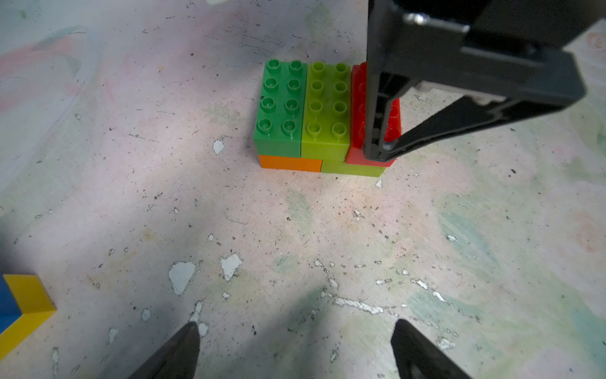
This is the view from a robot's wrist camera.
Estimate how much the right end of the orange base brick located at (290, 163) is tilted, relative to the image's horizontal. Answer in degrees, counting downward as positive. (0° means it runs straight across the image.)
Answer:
5
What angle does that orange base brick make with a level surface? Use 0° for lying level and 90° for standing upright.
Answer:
1 deg
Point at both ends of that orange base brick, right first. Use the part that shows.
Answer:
(321, 166) and (258, 161)
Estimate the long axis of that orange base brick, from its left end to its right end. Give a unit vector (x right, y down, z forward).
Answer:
x=1.00, y=0.09, z=-0.01
